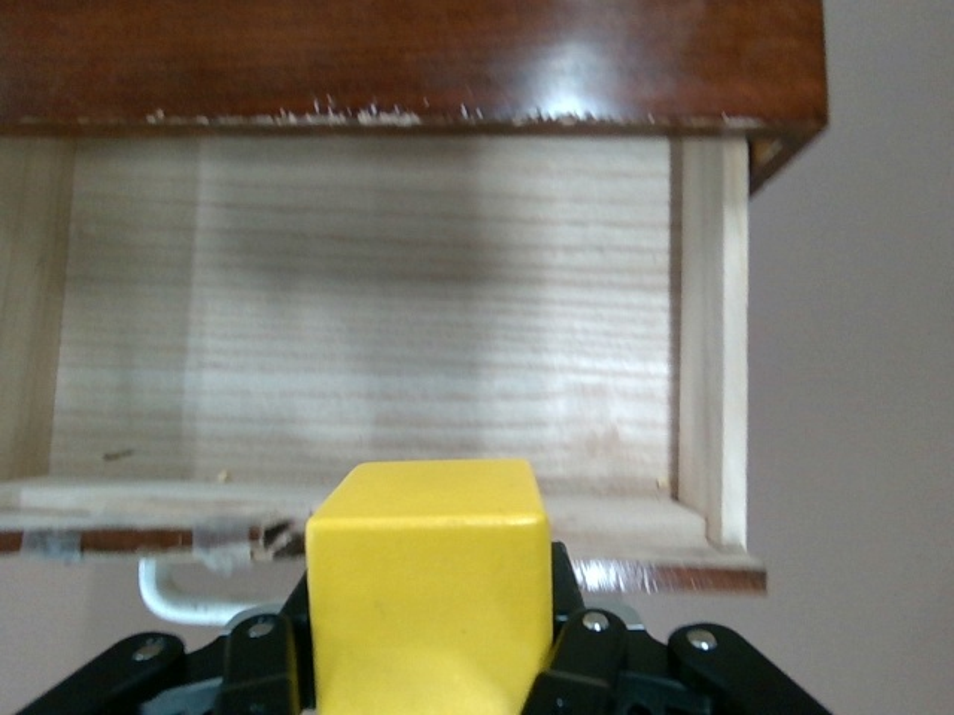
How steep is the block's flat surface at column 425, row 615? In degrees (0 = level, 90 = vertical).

8 degrees

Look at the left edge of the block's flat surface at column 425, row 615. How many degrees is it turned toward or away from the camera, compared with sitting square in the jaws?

1 degree away from the camera

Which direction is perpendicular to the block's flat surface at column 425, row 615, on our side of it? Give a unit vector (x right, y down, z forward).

x=-0.02, y=0.05, z=-1.00

